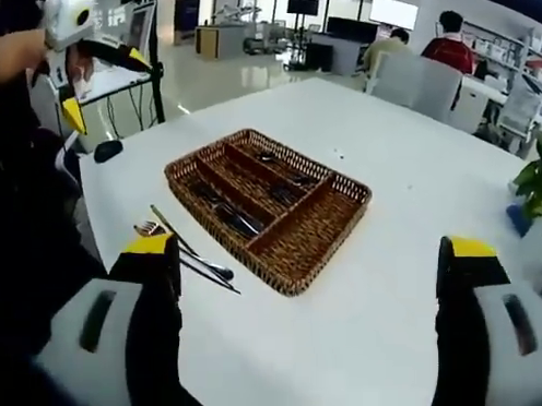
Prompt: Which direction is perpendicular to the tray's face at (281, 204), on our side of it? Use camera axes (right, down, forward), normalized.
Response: [0.03, -0.67, -0.74]

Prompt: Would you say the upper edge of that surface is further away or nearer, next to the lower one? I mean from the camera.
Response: Further away

